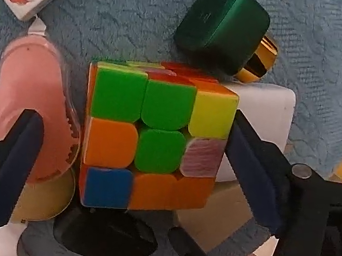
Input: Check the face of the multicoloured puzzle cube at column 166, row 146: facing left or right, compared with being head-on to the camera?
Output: Right
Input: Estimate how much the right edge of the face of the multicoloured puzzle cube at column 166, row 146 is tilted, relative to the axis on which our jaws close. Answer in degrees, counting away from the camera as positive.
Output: 7
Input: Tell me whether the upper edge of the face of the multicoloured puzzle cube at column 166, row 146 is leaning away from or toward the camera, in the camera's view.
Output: Toward
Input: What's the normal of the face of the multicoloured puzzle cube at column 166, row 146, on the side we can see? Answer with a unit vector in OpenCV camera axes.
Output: (0.27, 0.36, -0.89)
